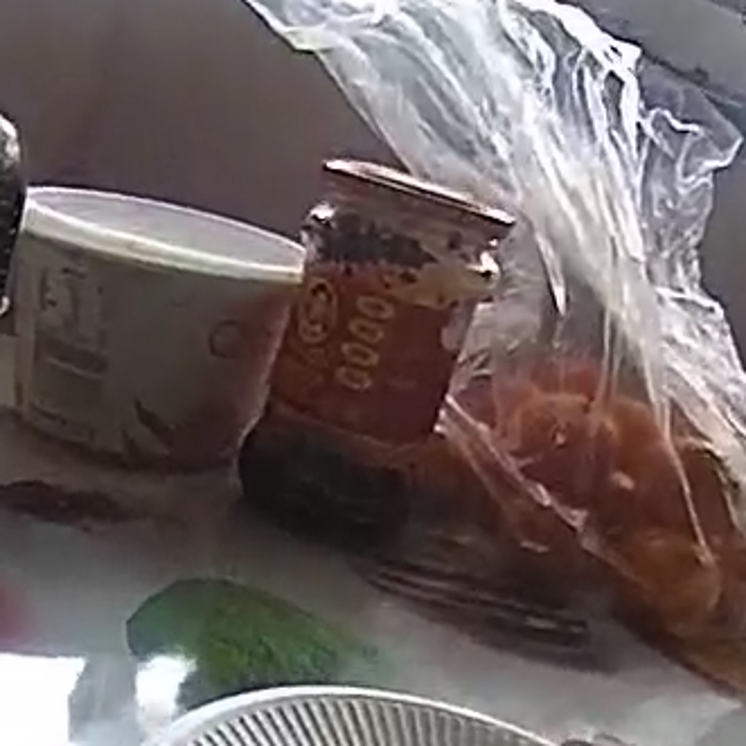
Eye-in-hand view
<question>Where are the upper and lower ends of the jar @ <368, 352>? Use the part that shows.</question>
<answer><425, 181> and <309, 527></answer>
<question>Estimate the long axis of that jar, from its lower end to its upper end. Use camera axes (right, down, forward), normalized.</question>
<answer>x=0.32, y=-0.93, z=-0.21</answer>
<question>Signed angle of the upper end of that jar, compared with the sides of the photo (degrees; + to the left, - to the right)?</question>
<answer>-19</answer>
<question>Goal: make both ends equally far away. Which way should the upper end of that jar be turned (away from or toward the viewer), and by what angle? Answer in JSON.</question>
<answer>{"turn": "away", "degrees": 11}</answer>
